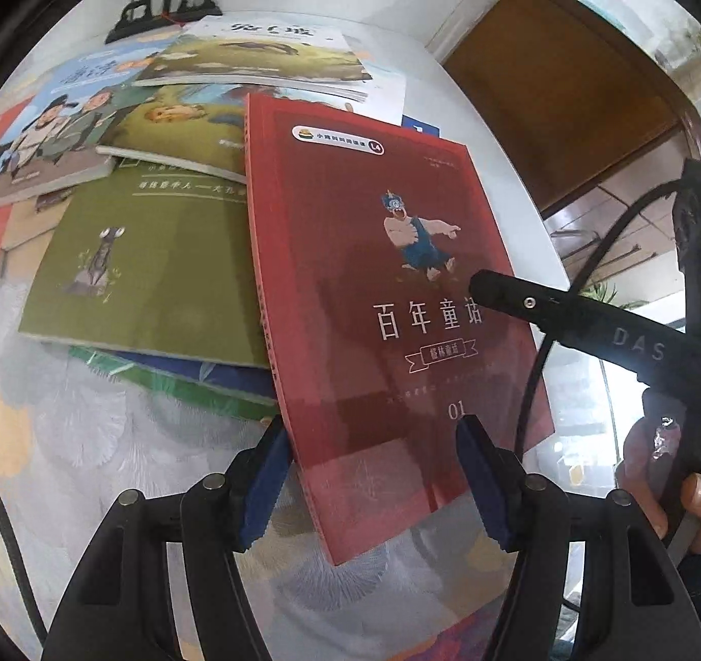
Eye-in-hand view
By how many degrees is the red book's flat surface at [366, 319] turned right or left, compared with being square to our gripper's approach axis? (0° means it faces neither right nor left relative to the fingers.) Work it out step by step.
Normal (right, down, forward): (0.43, -0.22, -0.88)
Fingers: (0.06, -0.24, 0.97)
Result: Right by 32 degrees
